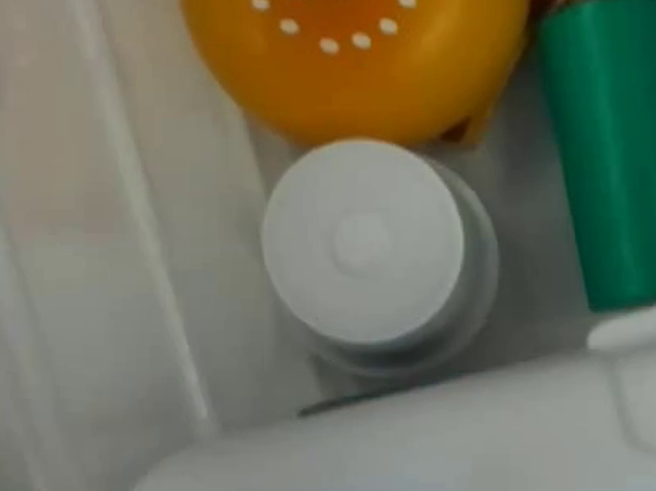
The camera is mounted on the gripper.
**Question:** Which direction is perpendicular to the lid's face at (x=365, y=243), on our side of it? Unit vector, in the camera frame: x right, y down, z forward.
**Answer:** (-0.21, -0.08, -0.97)

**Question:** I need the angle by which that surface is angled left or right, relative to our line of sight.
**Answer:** Left by 10°.

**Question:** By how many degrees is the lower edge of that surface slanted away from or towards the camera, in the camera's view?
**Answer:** Towards by 5°.

